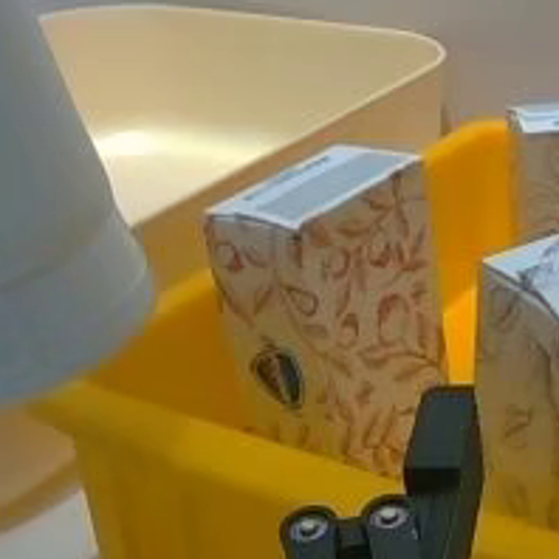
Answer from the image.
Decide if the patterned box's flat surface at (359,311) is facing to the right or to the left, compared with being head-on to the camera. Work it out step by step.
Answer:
Normal (right, down, forward): (0.74, 0.14, -0.66)
Result: To the right
